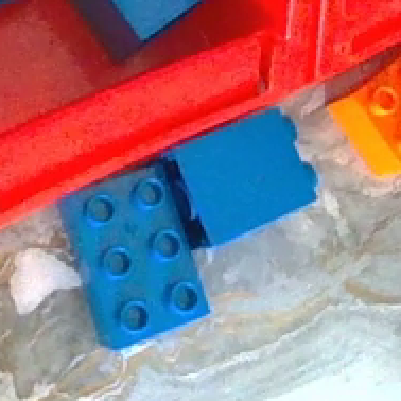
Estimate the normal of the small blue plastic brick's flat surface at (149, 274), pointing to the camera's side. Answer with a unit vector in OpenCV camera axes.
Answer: [0.31, -0.08, -0.95]
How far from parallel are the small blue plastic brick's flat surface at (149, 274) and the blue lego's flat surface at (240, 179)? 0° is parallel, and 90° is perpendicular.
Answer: 2 deg
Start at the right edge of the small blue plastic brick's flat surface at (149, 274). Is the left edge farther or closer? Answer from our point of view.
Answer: Closer
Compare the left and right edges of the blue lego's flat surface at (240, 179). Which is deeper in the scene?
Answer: Right
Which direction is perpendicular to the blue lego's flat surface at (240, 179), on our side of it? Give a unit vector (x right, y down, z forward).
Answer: [0.33, -0.11, -0.94]
